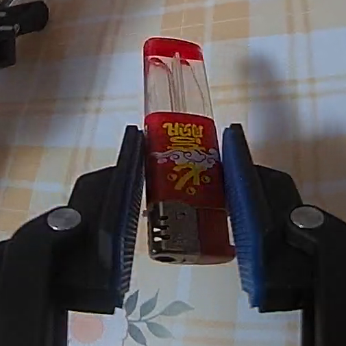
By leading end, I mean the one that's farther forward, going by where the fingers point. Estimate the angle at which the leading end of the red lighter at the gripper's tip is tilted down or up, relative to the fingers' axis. Up by 23°.
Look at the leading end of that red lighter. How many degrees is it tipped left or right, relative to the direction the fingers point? Left by 4°.
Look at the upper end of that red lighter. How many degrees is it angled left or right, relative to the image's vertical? Left by 5°.
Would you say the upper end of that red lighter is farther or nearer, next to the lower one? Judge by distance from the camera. Farther.
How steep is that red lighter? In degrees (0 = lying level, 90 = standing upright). 11°.
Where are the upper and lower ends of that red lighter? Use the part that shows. (172, 35) and (192, 266)
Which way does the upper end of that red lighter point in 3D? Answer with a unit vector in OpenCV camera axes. x=-0.05, y=-0.83, z=0.55
